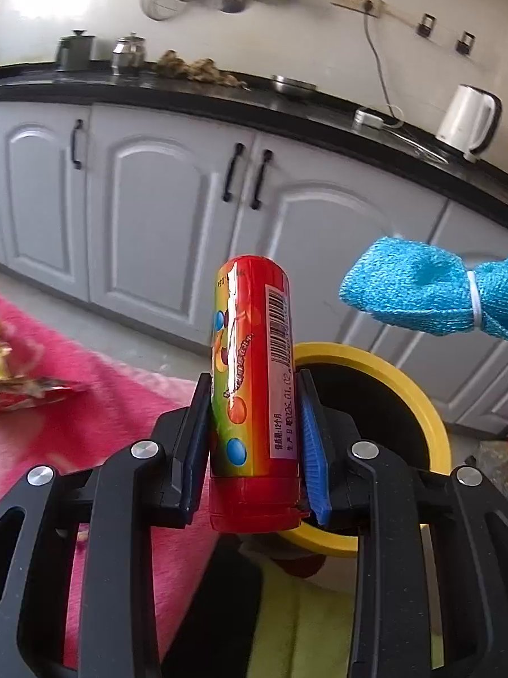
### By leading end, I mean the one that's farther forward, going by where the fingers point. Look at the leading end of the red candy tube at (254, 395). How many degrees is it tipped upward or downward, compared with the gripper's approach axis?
upward by 47 deg

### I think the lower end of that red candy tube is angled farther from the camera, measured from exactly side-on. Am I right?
no

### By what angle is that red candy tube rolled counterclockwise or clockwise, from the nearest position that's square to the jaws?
clockwise by 1 deg

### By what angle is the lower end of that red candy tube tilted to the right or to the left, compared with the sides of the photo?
0 deg

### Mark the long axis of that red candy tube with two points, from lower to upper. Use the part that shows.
(253, 532) and (255, 255)

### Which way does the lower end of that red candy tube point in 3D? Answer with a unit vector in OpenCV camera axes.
[0.00, 0.93, -0.38]

